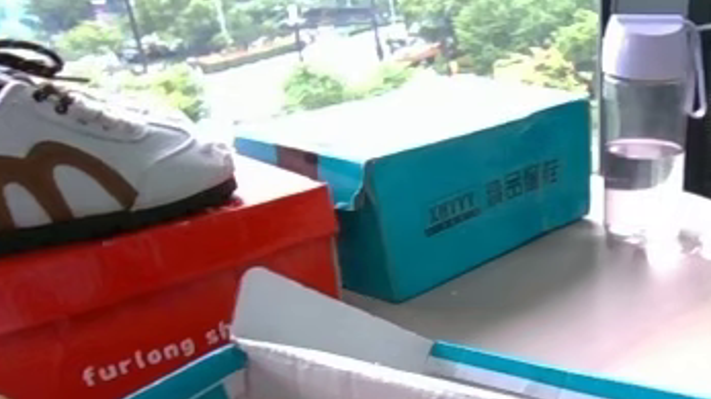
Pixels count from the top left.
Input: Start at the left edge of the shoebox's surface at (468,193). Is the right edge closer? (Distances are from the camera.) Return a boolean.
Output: False
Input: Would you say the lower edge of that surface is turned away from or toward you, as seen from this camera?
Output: Away from me.
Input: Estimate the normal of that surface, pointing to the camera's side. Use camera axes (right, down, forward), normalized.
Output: (0.67, 0.14, -0.73)
